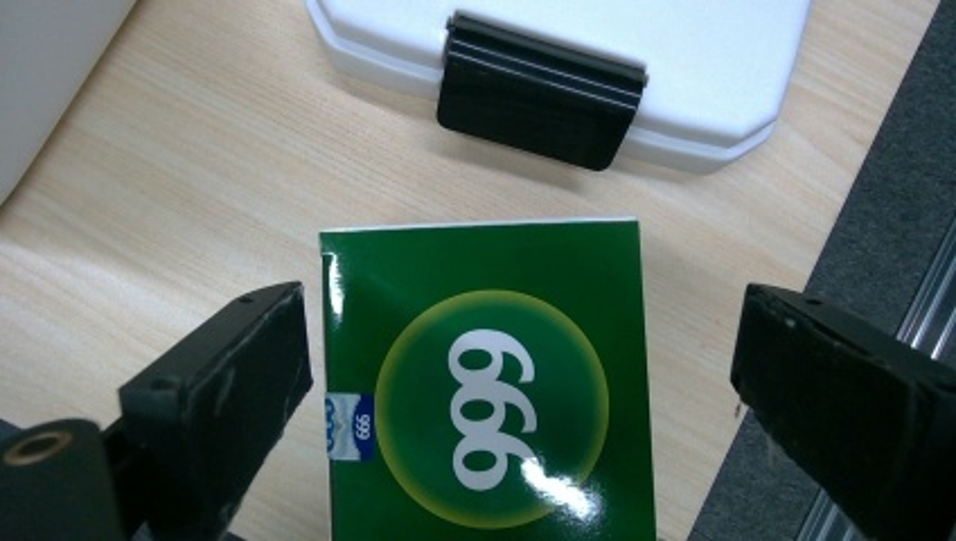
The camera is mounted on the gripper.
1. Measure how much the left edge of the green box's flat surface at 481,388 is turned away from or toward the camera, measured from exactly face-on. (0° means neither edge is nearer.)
Toward by 3°
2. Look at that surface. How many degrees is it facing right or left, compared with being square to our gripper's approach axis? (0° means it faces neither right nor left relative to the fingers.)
Right by 3°
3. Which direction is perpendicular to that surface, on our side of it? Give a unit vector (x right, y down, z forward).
(0.05, -0.05, -1.00)
